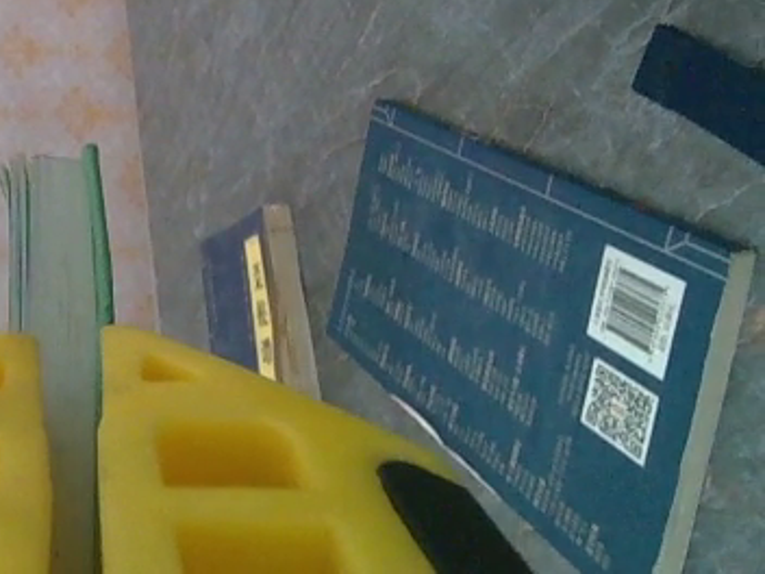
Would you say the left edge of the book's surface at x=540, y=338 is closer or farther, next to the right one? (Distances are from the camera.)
farther
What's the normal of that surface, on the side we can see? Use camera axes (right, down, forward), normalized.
[-0.81, 0.05, -0.58]
